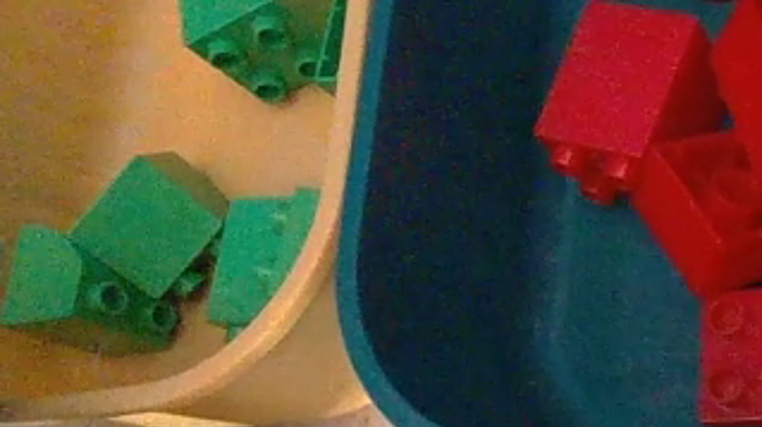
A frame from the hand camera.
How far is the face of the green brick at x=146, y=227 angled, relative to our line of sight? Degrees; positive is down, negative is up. 3
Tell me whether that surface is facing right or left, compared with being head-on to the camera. left
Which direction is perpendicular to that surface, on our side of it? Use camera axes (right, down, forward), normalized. x=-0.11, y=0.02, z=-0.99
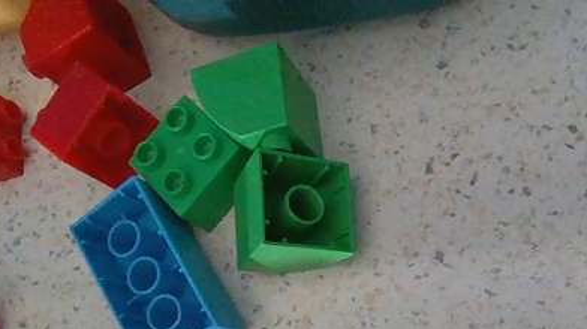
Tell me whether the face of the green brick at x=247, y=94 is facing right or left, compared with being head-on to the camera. left
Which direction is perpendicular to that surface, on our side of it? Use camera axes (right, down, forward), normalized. x=-0.40, y=-0.35, z=-0.85
